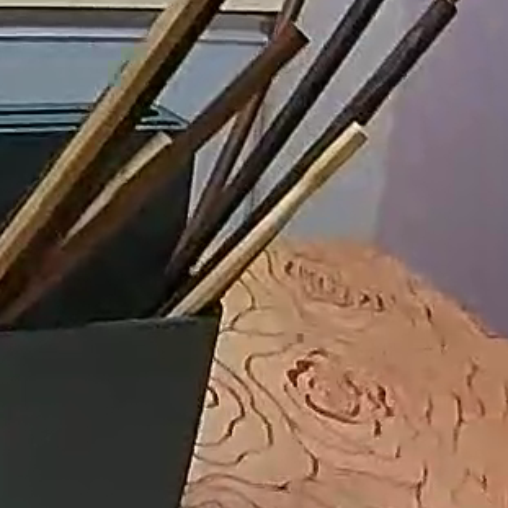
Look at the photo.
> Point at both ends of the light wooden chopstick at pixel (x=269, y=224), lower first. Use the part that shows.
(x=173, y=321) and (x=360, y=125)
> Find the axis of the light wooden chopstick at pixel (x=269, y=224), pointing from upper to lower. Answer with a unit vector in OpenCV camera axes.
(-0.70, 0.68, 0.23)
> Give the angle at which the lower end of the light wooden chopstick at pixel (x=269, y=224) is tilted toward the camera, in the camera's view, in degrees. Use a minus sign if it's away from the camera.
-12
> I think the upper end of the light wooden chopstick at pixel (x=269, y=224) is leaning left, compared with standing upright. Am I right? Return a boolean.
false
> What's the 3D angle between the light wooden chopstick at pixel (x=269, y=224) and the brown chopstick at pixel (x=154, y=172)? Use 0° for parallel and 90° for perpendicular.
5 degrees
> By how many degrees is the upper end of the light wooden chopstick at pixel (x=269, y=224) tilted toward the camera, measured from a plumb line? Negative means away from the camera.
-6
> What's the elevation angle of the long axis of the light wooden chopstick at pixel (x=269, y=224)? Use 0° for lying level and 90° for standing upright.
55 degrees
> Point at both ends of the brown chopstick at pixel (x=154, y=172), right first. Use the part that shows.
(x=301, y=29) and (x=2, y=312)
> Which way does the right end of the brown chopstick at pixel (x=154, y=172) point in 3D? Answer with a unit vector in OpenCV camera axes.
(0.75, -0.62, -0.22)
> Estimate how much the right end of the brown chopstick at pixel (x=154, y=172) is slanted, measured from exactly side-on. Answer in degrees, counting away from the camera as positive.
-15
